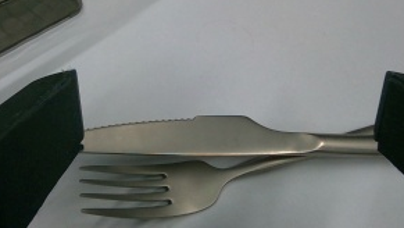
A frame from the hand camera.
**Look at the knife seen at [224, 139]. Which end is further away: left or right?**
The right end.

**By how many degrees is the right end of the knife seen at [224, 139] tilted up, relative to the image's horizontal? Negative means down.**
-2

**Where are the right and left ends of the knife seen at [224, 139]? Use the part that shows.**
[377, 144] and [83, 134]

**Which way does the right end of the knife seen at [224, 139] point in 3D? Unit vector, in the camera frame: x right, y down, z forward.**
x=0.98, y=0.05, z=0.21

